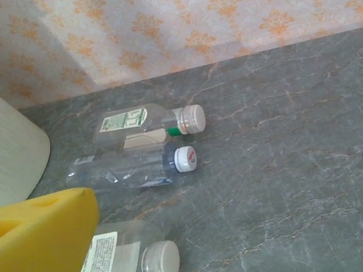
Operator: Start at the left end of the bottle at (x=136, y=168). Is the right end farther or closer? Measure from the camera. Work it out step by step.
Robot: Ends: right (x=196, y=159); left (x=66, y=179)
Axis, left to right (right, down, forward): [0.91, -0.14, -0.38]
Result: closer
